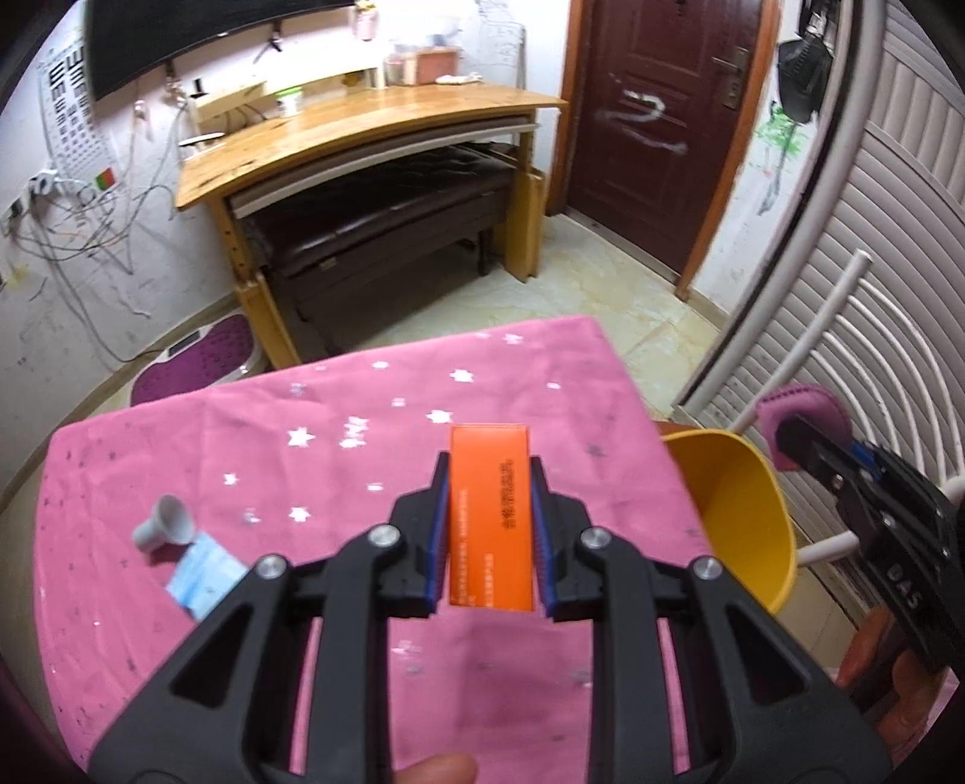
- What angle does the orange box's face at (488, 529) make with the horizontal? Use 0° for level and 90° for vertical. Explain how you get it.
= Normal (right, down, forward): [-0.05, -0.40, -0.91]
Up: [0.03, -0.58, -0.82]
Result: 12 degrees
